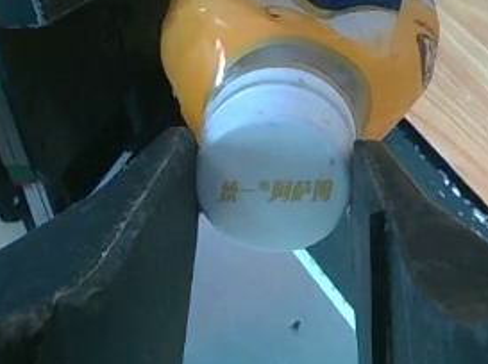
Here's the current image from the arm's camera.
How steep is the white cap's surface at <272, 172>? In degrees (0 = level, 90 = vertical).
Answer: 42 degrees.
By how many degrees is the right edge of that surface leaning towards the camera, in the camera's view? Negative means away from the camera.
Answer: 3
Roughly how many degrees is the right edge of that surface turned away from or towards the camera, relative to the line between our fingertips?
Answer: 0 degrees.
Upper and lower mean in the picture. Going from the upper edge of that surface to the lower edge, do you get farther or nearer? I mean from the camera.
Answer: Farther.
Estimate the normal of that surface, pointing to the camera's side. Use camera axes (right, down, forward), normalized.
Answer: (-0.08, 0.42, -0.90)
